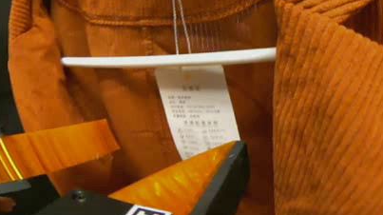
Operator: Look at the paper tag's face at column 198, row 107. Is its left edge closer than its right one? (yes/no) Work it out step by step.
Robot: Normal (right, down, forward): (-0.44, 0.36, -0.82)
Result: No
